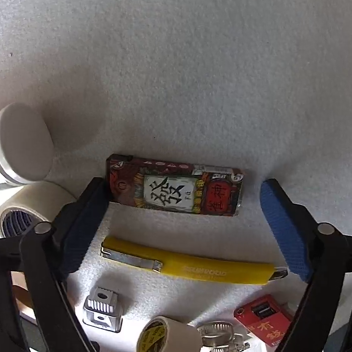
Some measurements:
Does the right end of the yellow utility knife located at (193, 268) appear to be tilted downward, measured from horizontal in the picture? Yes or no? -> yes
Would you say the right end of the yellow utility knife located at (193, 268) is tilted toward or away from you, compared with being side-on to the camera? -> away from me
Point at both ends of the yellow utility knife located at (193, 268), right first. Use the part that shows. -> (287, 274) and (101, 246)
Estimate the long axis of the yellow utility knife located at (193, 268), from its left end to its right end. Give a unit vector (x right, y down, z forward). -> (0.96, 0.25, 0.11)
